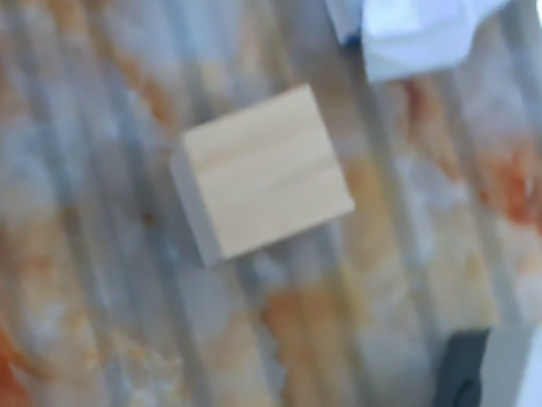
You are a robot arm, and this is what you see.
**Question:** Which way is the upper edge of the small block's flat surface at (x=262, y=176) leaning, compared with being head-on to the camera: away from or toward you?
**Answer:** away from me

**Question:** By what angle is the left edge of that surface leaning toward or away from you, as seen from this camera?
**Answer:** 12° toward me

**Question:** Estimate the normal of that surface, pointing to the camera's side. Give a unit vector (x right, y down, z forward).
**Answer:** [0.22, -0.16, -0.96]

